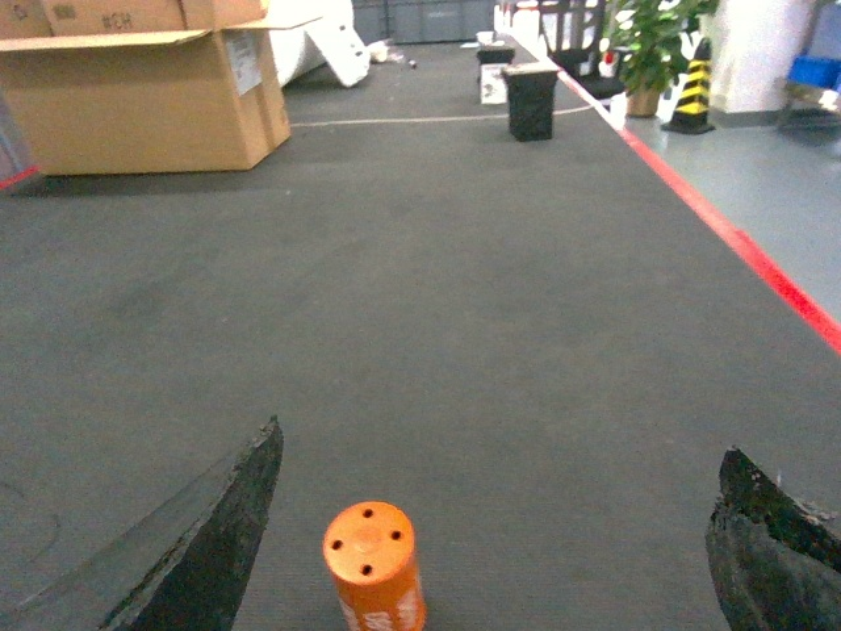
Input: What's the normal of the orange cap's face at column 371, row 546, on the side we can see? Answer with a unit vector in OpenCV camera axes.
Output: [-0.05, -0.82, -0.57]
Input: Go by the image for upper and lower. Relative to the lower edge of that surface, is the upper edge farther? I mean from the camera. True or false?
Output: True.
